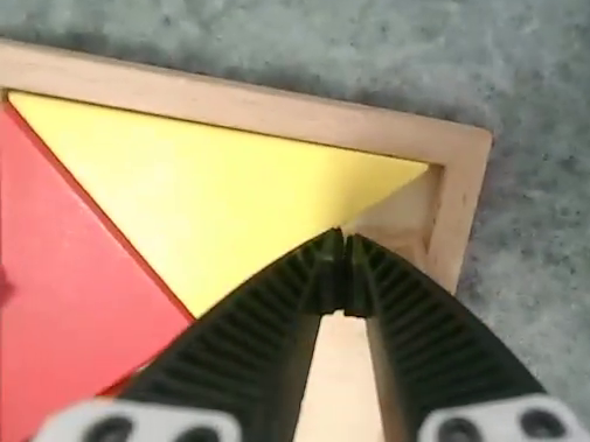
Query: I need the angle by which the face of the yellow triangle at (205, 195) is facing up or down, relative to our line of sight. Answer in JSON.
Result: {"direction": "down", "degrees": 18}
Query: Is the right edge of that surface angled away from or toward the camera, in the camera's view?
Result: toward
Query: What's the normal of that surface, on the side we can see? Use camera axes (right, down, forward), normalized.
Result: x=-0.14, y=0.35, z=-0.93
